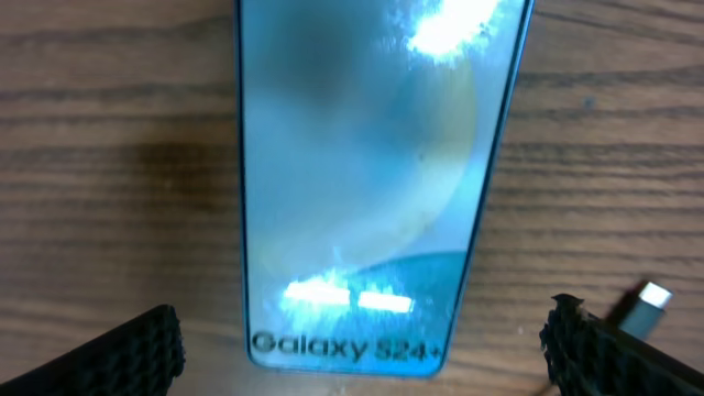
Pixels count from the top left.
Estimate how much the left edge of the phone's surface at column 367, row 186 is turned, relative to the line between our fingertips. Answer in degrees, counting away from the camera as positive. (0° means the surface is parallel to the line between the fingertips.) -1
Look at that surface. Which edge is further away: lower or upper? Lower.
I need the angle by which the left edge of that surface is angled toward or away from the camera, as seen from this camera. 4 degrees toward.
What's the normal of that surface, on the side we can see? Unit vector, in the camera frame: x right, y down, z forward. x=0.02, y=0.36, z=-0.93
